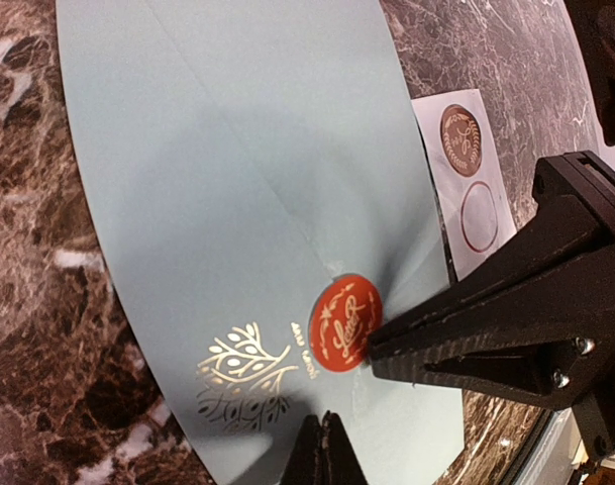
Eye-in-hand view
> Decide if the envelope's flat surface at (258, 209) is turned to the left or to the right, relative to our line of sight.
to the right
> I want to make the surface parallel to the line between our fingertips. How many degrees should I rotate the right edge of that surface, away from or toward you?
turn it 36 degrees toward me
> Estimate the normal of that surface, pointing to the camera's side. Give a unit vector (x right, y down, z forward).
x=0.56, y=0.00, z=-0.83
